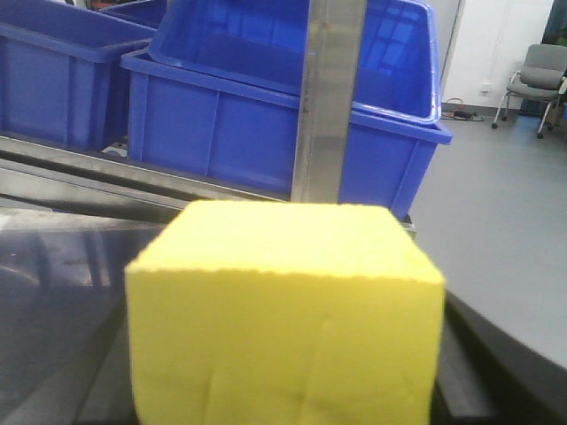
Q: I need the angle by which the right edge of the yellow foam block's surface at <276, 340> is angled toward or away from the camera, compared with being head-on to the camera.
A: Toward by 2 degrees
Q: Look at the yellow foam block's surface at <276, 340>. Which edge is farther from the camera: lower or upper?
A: Lower
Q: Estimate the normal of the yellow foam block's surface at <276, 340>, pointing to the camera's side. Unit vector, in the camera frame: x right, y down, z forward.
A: x=-0.01, y=0.38, z=-0.93
